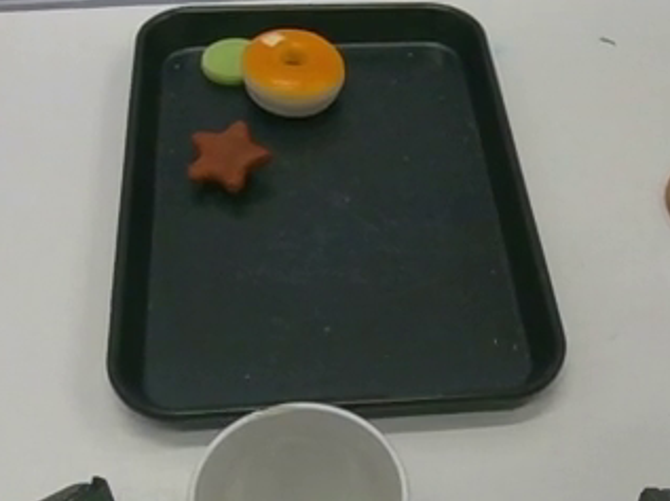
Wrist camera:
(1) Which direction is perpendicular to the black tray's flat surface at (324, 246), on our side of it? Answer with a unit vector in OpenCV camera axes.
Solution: (-0.01, -0.68, -0.74)
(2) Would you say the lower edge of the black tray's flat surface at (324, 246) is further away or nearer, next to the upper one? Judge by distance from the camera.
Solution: nearer
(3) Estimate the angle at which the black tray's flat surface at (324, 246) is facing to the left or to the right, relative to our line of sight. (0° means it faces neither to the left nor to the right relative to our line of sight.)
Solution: 1° left
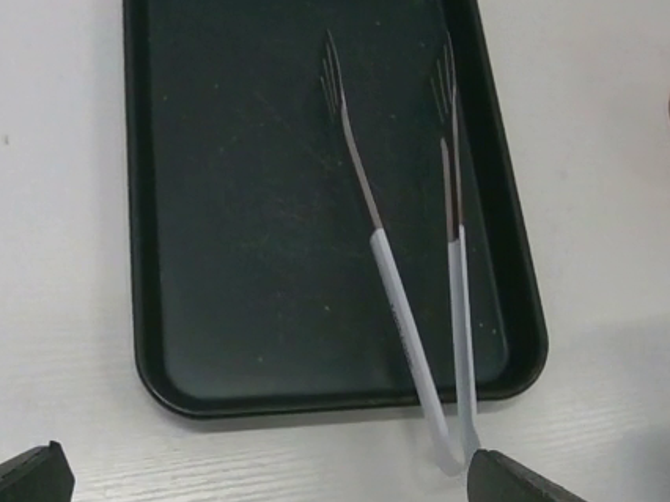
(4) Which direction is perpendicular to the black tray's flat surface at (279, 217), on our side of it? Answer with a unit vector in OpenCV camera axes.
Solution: (0.18, -0.45, -0.88)
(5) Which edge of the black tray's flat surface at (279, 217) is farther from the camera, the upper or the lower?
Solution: upper
